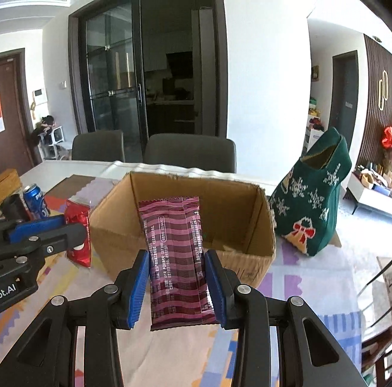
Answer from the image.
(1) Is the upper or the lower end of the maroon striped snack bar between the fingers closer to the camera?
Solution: lower
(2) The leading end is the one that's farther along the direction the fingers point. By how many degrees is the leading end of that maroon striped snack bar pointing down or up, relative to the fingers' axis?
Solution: 46 deg up
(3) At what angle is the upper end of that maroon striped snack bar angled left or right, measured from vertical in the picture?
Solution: 7 deg left
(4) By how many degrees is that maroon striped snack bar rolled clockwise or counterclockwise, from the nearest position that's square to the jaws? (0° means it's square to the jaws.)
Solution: 10 deg counterclockwise
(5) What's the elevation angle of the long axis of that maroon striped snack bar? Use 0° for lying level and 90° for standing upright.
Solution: 25 deg
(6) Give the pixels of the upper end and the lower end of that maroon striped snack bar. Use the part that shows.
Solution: x=167, y=198 and x=184, y=328
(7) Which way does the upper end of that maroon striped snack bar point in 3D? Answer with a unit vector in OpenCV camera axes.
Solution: [-0.18, -0.83, 0.52]
